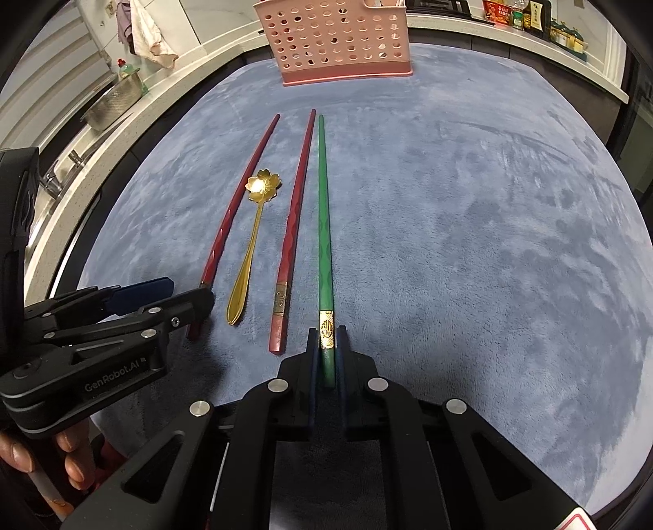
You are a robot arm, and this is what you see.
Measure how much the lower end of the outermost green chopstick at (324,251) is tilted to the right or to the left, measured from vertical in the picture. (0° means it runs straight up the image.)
to the right by 2°

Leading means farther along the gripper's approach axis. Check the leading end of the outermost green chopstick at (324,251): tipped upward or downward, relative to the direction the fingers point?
upward

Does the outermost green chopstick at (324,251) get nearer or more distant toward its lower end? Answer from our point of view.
nearer

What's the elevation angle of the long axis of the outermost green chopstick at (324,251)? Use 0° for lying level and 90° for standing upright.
1°

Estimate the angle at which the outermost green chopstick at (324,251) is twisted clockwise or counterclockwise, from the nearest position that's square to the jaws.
counterclockwise by 2°

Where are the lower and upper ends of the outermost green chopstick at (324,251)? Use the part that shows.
(329,388) and (321,114)

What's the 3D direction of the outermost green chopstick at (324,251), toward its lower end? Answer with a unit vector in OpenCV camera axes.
x=0.03, y=0.87, z=-0.49

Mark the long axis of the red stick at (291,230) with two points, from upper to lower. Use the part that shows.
(313,109) and (277,354)

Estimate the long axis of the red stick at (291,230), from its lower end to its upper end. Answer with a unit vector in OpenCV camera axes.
x=0.04, y=-0.88, z=0.48

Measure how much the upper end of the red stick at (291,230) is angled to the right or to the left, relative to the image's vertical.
to the right by 9°

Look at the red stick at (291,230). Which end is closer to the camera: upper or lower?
the lower end

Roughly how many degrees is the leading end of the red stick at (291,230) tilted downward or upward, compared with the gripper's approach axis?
upward by 48°

